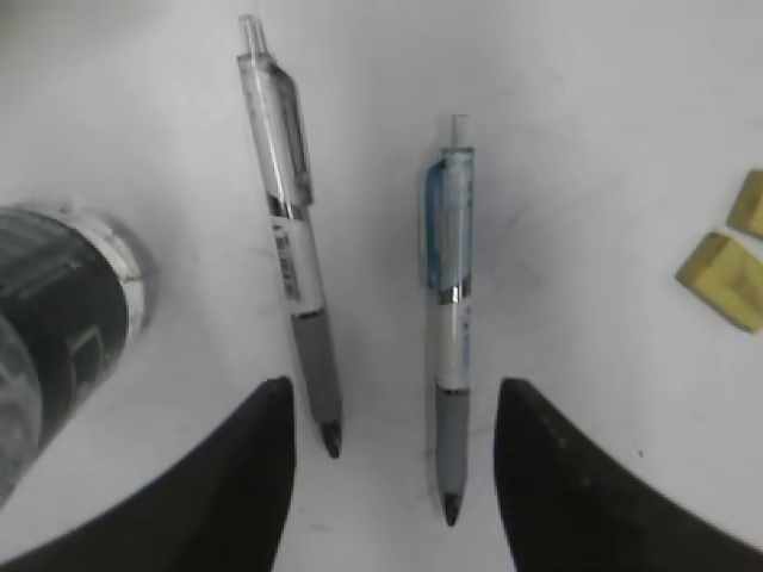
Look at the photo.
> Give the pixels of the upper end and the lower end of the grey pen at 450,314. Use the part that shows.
448,116 and 453,526
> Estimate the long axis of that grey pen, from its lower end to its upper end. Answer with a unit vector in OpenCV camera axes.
x=-0.04, y=-0.96, z=-0.27
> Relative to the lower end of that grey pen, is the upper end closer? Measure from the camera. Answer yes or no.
Yes.
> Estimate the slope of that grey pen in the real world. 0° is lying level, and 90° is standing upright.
0°.
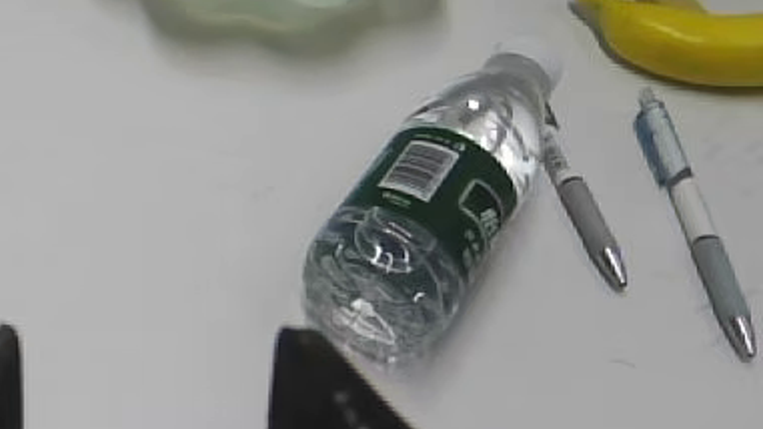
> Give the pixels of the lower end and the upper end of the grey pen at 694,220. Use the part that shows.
752,359 and 639,91
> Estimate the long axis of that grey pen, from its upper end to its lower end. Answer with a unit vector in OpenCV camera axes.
x=0.12, y=0.80, z=-0.59
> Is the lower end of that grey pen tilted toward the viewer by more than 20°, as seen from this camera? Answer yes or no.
Yes.
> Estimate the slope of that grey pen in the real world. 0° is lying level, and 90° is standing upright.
1°.
